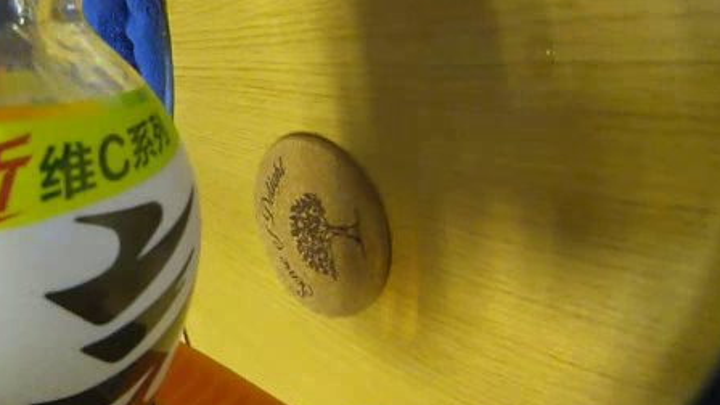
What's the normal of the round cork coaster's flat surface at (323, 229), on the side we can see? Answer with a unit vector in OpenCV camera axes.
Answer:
x=-0.71, y=0.34, z=-0.62
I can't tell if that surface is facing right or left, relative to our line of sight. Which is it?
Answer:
Left.
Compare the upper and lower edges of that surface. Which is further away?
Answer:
The lower edge.
